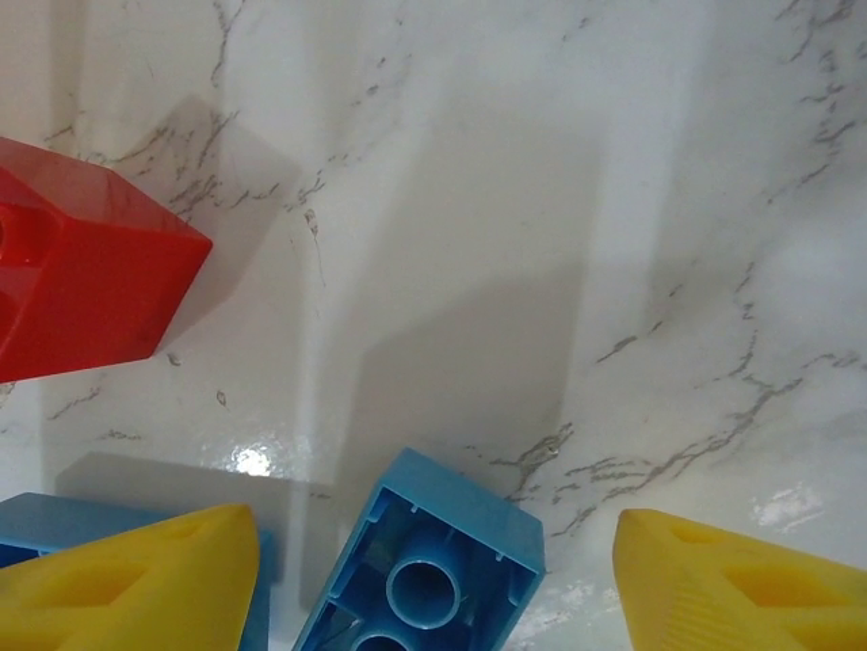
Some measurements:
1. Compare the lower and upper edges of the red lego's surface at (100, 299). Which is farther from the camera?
lower
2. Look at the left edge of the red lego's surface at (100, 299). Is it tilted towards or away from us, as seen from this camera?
towards
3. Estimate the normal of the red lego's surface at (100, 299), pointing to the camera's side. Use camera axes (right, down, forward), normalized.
x=0.83, y=0.55, z=-0.10
